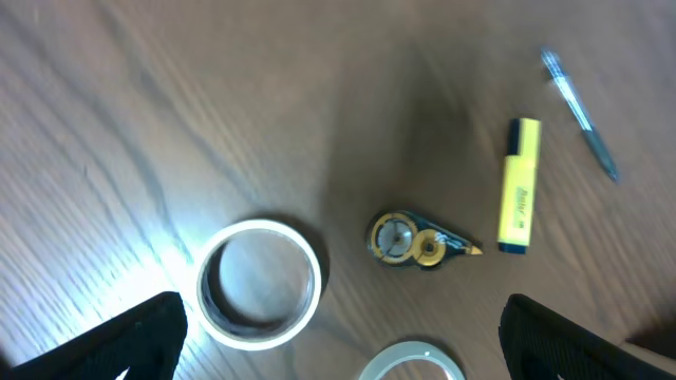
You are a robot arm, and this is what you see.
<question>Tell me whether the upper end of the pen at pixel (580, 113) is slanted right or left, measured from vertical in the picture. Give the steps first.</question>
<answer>Ends: upper (544, 47); lower (617, 181)
Result: Left.</answer>
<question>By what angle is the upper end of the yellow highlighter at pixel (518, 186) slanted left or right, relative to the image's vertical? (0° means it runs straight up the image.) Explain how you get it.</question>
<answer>Ends: upper (526, 118); lower (510, 253)
Result: 7 deg right.</answer>
